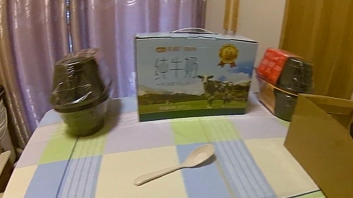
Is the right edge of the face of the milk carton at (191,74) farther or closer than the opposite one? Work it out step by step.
Normal (right, down, forward): [0.19, 0.38, -0.91]
Result: farther
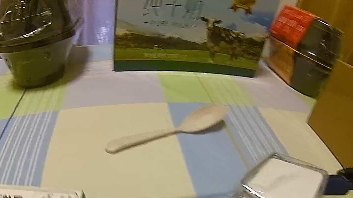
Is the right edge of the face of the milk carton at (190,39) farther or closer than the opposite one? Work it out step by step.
Normal (right, down, forward): [0.25, 0.50, -0.83]
Result: farther
